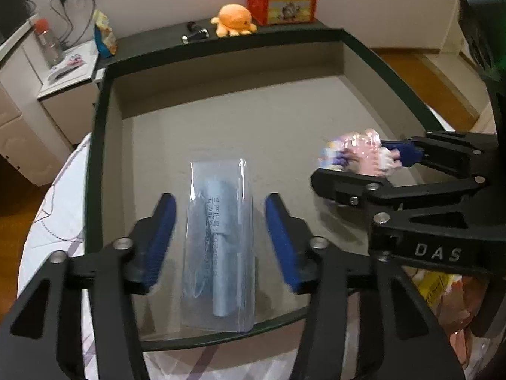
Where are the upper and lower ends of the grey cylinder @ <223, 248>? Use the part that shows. <219, 178> and <227, 316>
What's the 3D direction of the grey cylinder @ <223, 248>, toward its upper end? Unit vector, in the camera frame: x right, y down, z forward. x=-0.13, y=-0.89, z=0.44
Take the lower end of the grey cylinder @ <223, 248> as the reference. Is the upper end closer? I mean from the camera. No
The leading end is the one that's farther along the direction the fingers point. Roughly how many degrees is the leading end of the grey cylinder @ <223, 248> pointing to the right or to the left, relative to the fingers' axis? Left by 3°
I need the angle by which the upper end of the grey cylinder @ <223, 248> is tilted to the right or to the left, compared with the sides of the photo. Left by 3°
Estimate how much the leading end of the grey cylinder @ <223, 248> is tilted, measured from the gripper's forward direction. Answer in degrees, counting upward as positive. 35
